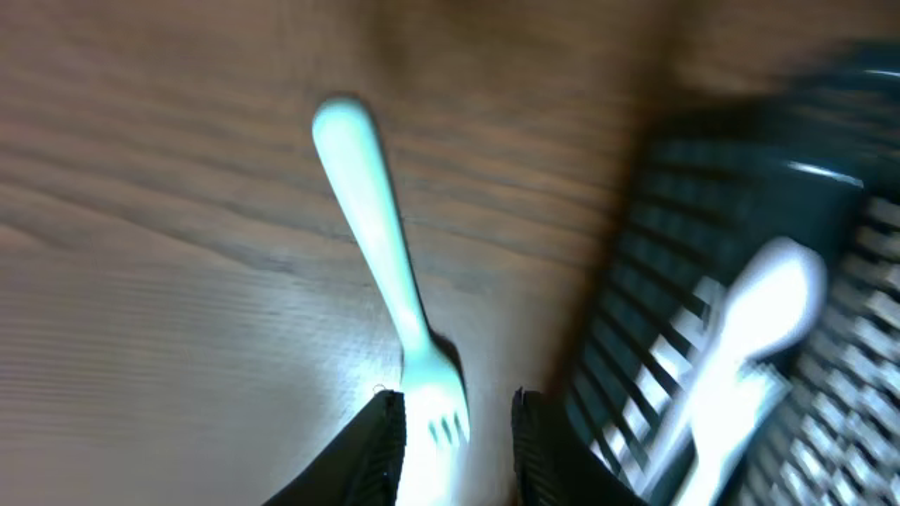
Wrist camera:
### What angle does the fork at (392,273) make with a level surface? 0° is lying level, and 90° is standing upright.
0 deg

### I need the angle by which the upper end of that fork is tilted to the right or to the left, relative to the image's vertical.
19 deg left

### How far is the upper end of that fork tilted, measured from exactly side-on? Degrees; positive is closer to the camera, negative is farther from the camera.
20

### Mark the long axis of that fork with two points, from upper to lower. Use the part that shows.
(331,98) and (454,446)

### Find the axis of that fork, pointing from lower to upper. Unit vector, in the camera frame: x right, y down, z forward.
(-0.28, -0.91, -0.29)

